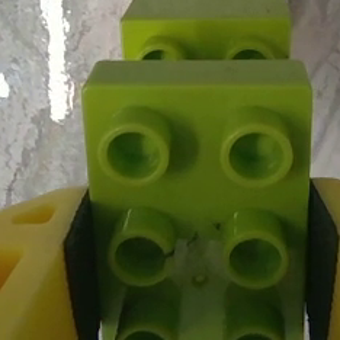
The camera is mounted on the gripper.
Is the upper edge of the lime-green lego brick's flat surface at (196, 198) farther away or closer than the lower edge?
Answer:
closer
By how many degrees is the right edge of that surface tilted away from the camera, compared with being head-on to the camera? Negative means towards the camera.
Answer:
-2
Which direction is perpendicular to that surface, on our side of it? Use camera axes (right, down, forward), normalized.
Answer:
(-0.07, 0.49, -0.87)
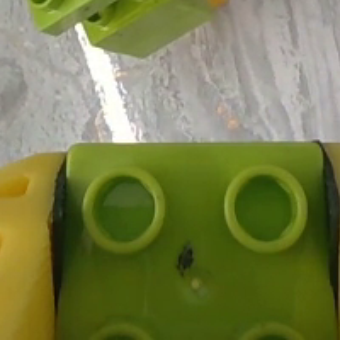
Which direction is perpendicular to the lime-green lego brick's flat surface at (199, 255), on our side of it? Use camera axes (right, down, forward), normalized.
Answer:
(-0.02, -0.16, -0.99)
